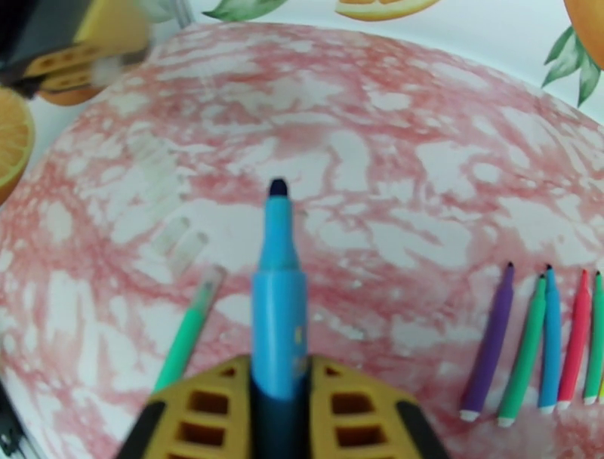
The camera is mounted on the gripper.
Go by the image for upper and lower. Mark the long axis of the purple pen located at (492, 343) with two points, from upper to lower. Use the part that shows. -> (510, 262) and (464, 420)
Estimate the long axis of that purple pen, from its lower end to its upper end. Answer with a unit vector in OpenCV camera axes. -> x=0.45, y=-0.80, z=0.41
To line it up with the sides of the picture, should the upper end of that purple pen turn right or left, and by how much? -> turn it left by 16 degrees
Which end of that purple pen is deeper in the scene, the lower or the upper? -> upper
